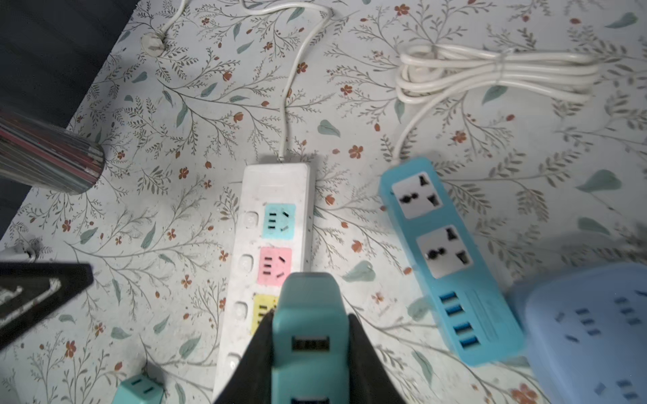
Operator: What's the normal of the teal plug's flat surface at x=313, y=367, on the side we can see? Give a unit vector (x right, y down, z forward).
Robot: x=0.06, y=-0.02, z=-1.00
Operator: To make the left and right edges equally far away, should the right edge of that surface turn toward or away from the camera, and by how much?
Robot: Turn it toward the camera by 1°.
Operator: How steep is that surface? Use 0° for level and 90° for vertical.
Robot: 19°.
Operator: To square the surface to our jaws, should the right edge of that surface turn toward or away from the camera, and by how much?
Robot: 0°.
